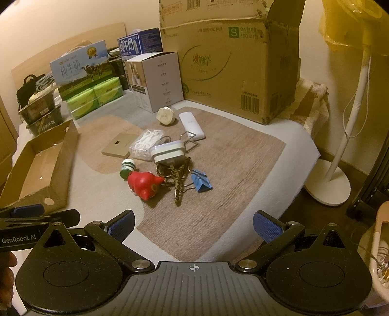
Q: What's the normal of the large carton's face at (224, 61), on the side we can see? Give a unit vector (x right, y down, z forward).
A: x=-0.71, y=0.51, z=-0.49
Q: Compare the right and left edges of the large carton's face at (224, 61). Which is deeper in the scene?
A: Left
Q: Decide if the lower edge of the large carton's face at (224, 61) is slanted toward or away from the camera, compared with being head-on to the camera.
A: Away
